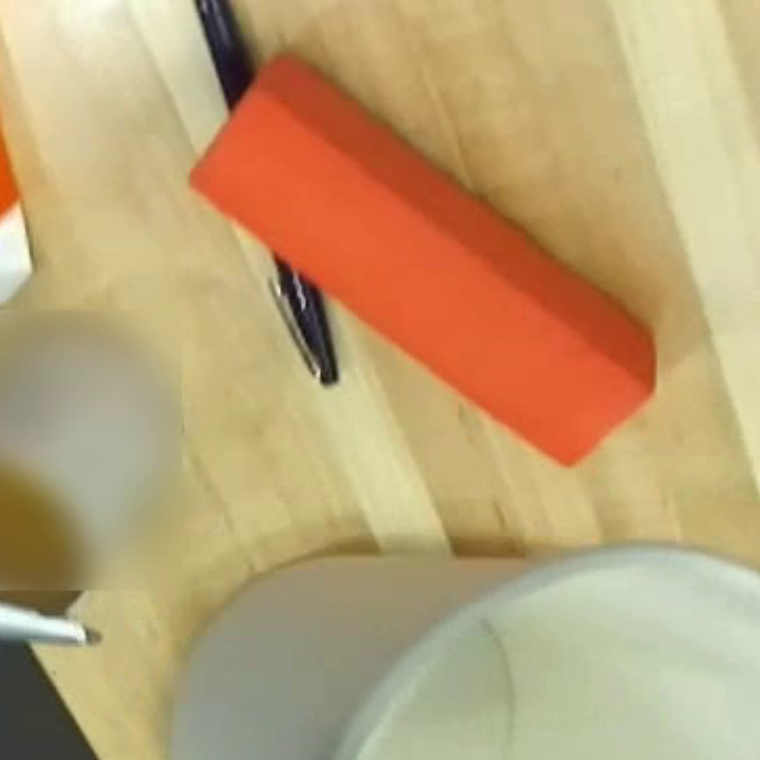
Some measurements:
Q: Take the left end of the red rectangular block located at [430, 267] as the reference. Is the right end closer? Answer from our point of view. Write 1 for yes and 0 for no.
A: 0
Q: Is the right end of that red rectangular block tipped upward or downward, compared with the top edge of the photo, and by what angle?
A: down by 39°
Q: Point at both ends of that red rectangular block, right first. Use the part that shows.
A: [624, 425] and [235, 109]
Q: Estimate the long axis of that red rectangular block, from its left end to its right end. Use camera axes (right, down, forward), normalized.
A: [0.77, 0.61, 0.19]
